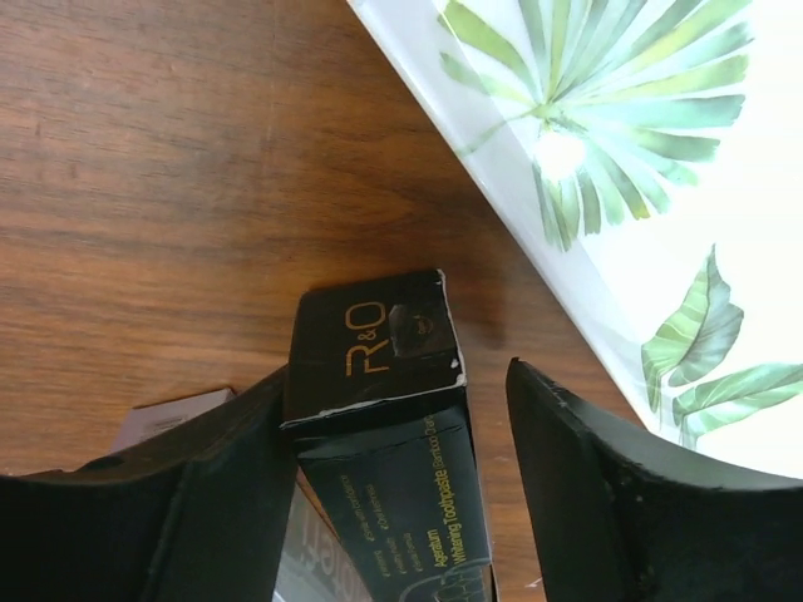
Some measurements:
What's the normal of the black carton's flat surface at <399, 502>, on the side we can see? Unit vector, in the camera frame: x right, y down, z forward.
x=0.08, y=0.58, z=-0.81
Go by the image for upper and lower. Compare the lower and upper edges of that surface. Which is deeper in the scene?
the lower edge
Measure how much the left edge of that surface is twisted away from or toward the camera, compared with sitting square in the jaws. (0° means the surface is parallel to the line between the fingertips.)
6 deg toward the camera
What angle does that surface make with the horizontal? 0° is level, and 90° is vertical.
2 deg
